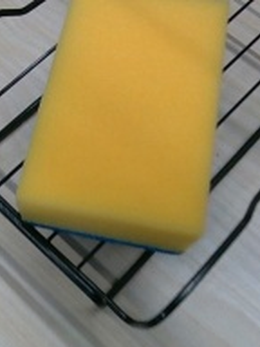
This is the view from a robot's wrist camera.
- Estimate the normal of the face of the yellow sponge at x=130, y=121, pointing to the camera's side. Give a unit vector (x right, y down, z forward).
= (0.12, -0.40, -0.91)
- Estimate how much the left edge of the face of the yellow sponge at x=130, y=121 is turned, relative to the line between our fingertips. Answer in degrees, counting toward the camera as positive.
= 1
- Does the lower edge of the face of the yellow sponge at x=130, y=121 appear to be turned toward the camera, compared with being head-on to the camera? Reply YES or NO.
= YES
